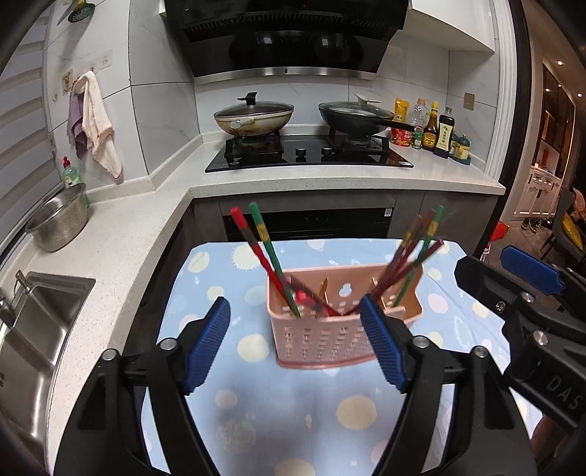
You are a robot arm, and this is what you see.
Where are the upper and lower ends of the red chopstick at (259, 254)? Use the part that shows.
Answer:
(232, 207) and (287, 300)
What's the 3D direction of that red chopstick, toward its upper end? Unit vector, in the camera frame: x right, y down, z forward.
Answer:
[-0.37, -0.78, -0.50]
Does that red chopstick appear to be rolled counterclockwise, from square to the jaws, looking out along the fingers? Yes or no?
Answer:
yes
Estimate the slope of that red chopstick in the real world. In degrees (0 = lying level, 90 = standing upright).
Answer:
67 degrees
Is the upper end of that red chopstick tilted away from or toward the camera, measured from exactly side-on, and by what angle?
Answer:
32 degrees toward the camera
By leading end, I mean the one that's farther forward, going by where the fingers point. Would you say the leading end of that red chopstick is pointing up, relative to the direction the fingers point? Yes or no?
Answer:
no
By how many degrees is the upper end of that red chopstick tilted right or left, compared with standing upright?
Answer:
20 degrees left
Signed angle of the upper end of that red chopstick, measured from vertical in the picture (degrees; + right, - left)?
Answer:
-31
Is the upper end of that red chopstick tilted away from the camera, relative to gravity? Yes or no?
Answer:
yes
